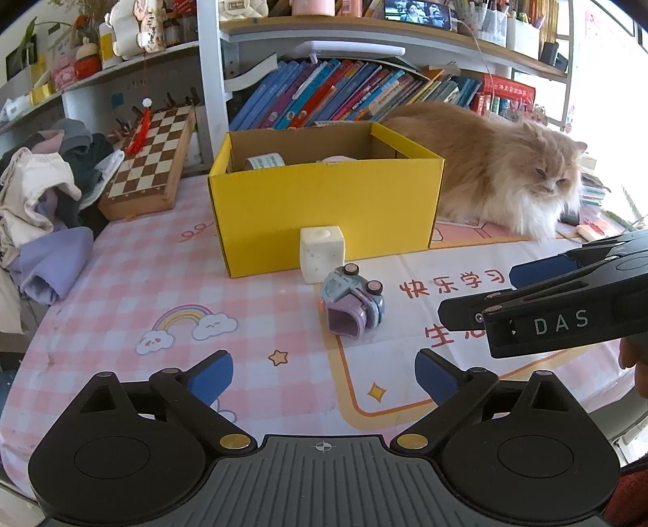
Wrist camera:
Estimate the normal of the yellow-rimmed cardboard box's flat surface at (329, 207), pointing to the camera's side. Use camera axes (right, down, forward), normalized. x=0.21, y=0.59, z=-0.78
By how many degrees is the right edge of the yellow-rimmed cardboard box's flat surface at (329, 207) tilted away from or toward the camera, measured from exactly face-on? Away by 15°.
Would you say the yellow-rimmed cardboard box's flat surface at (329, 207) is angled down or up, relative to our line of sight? Down.
